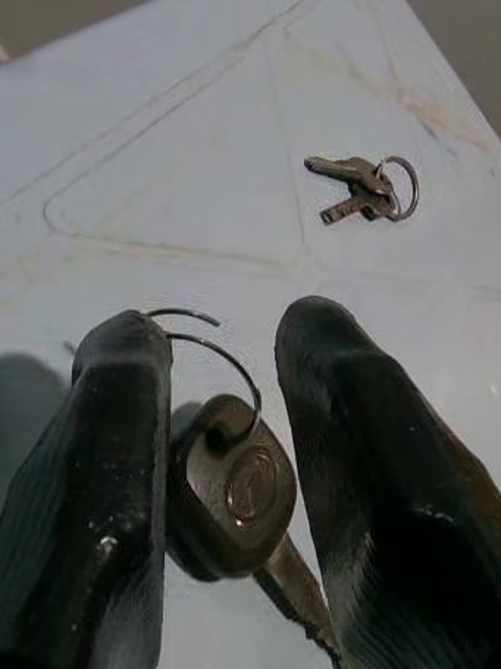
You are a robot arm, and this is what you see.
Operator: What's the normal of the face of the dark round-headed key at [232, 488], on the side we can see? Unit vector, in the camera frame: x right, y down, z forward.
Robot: [0.64, -0.26, -0.72]
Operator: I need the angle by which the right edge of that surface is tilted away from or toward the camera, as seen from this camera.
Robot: 39 deg away from the camera
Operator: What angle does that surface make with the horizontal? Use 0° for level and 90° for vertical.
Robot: 8 deg
